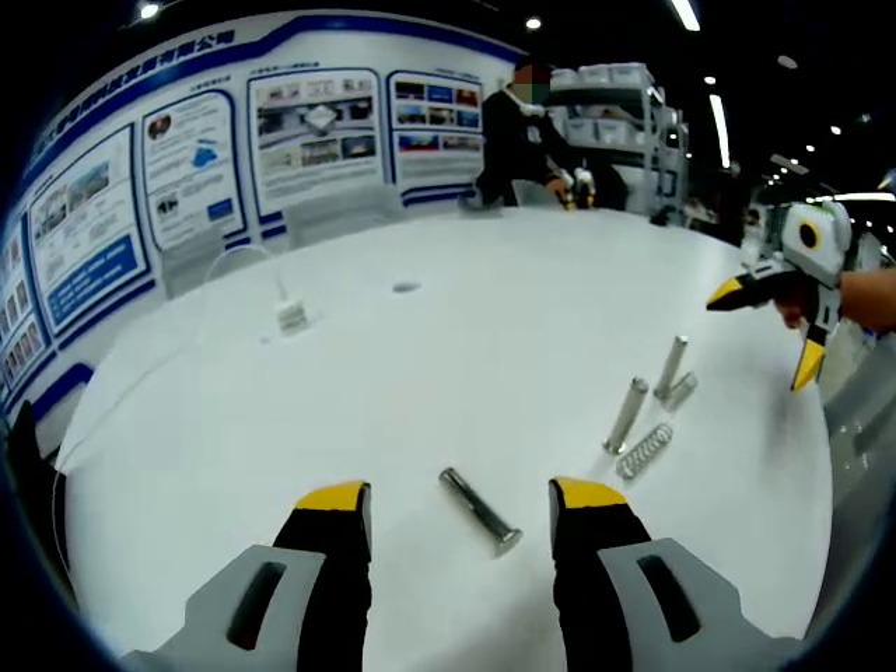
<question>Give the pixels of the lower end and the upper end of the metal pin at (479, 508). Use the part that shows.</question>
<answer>(514, 545) and (444, 469)</answer>
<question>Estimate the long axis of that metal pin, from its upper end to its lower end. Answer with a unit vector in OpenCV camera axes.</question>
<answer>(0.53, 0.33, -0.78)</answer>
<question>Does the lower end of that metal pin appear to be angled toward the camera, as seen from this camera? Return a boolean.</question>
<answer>true</answer>
